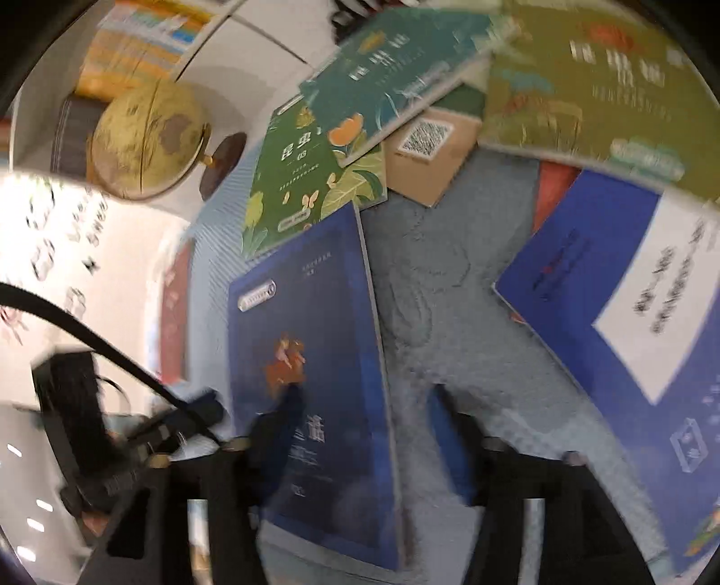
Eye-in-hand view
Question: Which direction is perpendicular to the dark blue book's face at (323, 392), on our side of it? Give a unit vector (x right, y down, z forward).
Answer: [-0.60, -0.19, -0.77]

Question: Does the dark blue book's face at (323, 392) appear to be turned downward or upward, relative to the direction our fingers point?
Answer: Up.

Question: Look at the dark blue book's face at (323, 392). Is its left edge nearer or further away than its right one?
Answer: Further away.

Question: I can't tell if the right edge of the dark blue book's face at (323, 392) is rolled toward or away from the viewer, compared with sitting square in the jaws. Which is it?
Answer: Toward.

